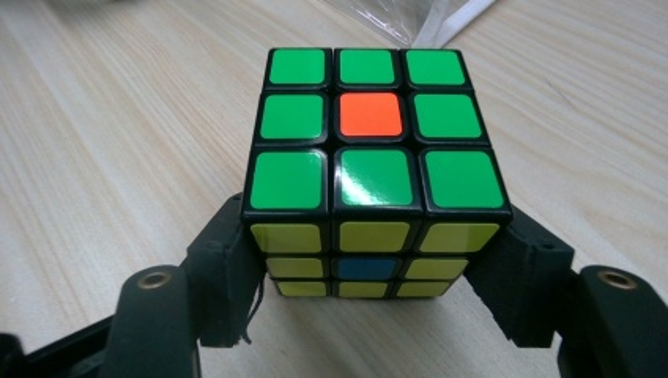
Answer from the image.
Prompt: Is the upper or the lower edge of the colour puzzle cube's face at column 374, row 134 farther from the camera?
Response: upper

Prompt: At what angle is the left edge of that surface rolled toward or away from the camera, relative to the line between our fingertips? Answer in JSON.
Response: {"direction": "away", "degrees": 3}

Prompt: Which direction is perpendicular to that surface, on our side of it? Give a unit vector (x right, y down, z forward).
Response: (-0.04, -0.51, -0.86)

